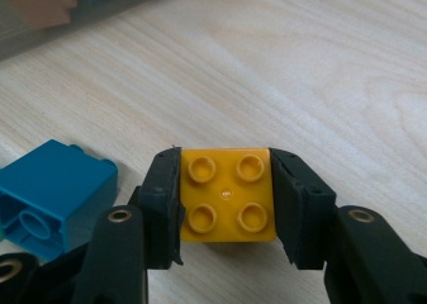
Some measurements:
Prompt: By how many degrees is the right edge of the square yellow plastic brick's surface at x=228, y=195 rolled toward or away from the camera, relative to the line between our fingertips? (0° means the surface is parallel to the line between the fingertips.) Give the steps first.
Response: Normal (right, down, forward): [0.03, -0.20, -0.98]
Line between the fingertips: [1.00, 0.01, 0.05]
Result: 1° toward

